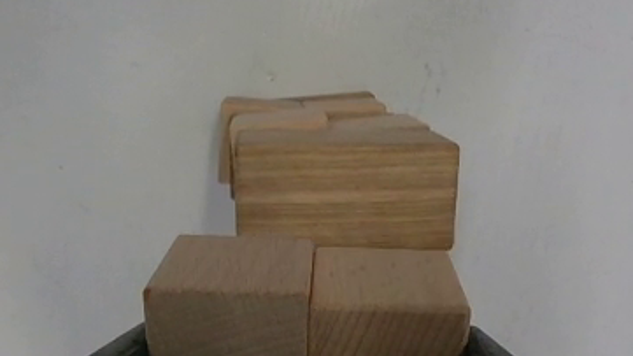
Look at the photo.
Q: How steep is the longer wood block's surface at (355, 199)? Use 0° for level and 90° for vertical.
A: 3 deg.
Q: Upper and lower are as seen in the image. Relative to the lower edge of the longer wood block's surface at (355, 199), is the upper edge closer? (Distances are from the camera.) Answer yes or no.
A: Yes.
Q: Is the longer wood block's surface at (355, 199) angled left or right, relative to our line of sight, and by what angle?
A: 10 deg right.
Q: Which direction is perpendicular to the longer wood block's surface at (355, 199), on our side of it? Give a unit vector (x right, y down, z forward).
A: [0.12, 0.19, -0.97]
